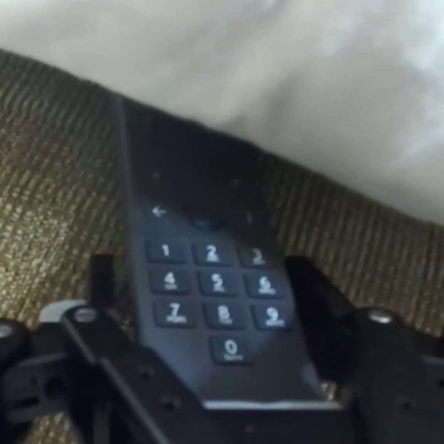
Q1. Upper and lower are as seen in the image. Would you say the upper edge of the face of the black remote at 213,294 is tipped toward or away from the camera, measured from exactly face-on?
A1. away

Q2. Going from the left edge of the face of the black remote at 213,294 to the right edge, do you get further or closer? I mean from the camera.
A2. further

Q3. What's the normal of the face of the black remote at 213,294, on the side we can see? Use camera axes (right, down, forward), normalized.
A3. [0.31, -0.55, -0.78]

